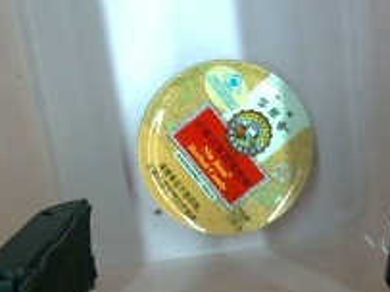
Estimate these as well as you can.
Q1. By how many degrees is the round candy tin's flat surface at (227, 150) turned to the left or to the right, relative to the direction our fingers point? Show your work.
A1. Normal (right, down, forward): (0.00, 0.07, -1.00)
Fingers: (0.01, -0.19, 0.98)
Result: 1° to the right.

